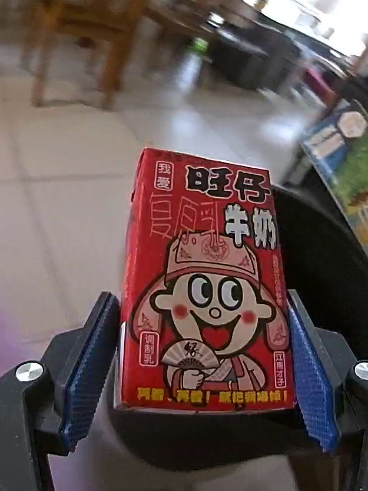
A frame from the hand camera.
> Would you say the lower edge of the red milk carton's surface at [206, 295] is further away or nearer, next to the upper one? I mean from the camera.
nearer
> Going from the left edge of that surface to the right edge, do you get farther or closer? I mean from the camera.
farther
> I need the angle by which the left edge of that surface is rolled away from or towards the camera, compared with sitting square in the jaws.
10° towards
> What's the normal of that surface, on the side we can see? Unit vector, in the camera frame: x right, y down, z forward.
(0.17, -0.45, -0.88)
